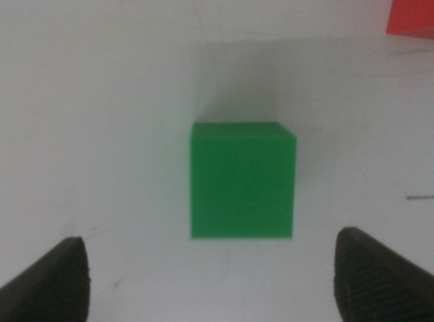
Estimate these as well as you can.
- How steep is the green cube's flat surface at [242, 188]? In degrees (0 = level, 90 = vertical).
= 1 degree
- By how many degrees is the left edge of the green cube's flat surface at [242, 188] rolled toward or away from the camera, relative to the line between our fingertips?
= 0 degrees
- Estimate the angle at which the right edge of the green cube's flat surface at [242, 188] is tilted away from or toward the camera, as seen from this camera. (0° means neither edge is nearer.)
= Away by 6 degrees
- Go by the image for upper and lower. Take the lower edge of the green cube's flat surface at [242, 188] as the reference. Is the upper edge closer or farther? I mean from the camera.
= Closer
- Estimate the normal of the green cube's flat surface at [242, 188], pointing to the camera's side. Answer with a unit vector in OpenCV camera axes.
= (0.04, 0.18, -0.98)
